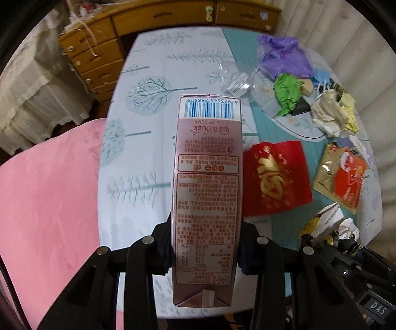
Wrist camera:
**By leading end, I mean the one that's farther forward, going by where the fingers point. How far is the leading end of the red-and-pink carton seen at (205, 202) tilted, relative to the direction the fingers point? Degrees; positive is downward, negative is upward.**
-69

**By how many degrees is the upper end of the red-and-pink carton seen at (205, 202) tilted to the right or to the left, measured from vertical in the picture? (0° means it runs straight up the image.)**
3° right

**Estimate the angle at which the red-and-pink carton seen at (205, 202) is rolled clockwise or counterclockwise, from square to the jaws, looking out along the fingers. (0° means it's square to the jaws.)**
3° CW

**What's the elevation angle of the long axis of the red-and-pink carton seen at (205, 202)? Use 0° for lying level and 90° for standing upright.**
9°

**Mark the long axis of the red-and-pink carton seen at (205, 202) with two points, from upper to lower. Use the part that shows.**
(211, 95) and (198, 307)

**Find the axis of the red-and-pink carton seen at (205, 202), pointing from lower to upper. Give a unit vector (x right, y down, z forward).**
[0.06, -0.99, 0.14]

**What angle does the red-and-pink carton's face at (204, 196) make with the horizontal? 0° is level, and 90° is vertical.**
11°

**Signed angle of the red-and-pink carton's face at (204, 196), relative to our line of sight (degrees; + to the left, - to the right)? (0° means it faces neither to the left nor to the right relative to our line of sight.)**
3

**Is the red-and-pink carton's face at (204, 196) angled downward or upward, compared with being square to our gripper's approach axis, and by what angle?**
21° up

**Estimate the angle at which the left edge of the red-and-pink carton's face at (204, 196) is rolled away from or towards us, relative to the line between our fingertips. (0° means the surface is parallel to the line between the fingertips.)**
5° away

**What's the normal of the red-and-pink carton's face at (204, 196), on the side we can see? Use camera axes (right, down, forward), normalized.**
[-0.10, -0.15, -0.98]

